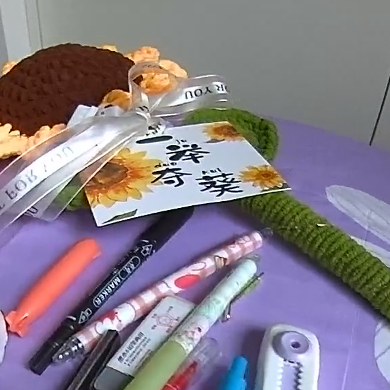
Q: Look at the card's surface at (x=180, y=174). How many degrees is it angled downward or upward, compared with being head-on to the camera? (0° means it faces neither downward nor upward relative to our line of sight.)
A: upward by 55 deg
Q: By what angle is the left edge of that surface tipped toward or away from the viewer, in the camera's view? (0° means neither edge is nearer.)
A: toward the viewer by 1 deg
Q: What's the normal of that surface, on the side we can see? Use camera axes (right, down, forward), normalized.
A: x=0.04, y=-0.79, z=-0.61
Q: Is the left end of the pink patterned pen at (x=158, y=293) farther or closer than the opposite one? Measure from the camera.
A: closer
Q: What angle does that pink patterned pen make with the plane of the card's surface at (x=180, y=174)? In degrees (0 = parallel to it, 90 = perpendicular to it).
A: 6 deg
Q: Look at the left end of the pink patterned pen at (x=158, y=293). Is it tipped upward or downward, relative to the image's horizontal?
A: downward
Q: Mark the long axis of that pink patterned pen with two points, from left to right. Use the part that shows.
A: (x=53, y=360) and (x=267, y=234)
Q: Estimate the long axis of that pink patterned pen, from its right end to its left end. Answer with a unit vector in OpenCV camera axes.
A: x=-0.71, y=0.31, z=-0.63
